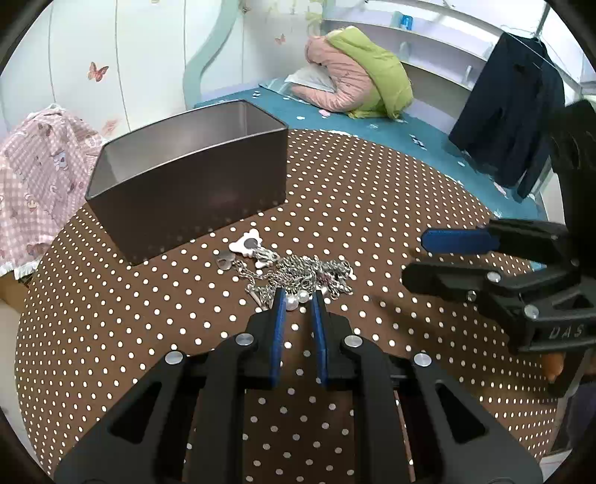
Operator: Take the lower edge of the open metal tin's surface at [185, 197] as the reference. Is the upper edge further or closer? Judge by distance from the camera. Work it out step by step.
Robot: Normal (right, down, forward): (0.54, 0.68, -0.50)
Result: Closer
